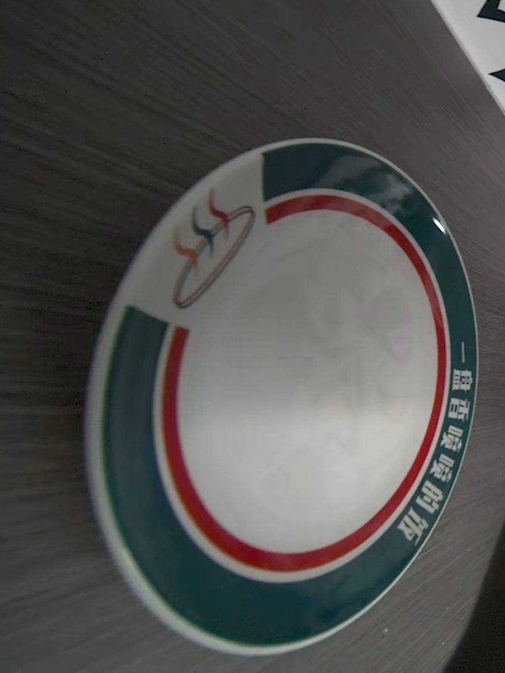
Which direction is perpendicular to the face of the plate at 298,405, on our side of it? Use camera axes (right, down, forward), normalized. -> x=0.59, y=0.01, z=-0.81
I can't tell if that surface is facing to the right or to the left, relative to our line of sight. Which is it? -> to the right
